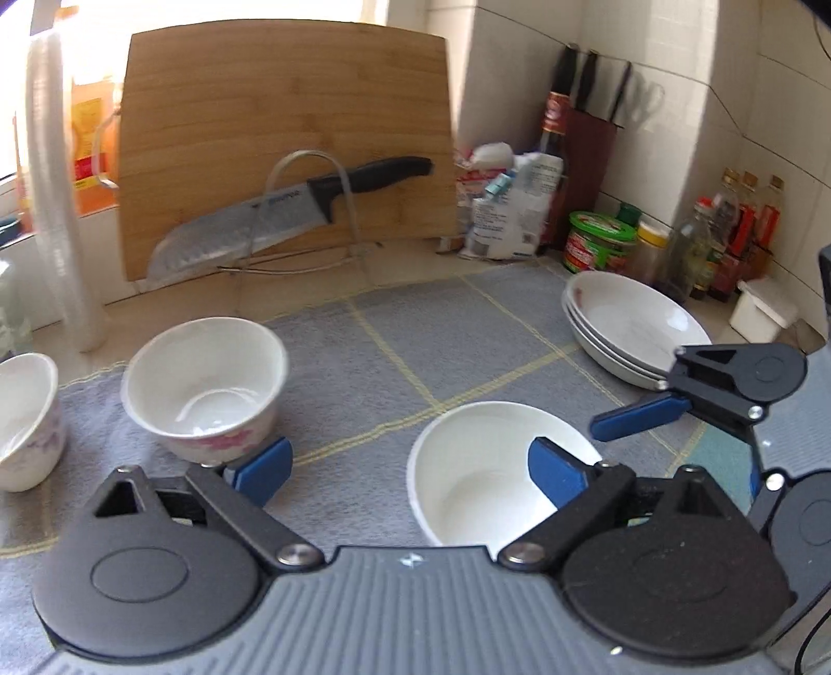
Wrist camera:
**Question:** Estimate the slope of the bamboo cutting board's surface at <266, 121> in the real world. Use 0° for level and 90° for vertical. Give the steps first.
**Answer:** Normal (right, down, forward): x=0.49, y=0.23, z=-0.84
Up: x=0.12, y=-0.80, z=-0.59
Result: 68°.

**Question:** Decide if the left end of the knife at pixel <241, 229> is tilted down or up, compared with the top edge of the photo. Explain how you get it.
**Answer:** Ends: left <142, 273>; right <345, 193>
Result: Down.

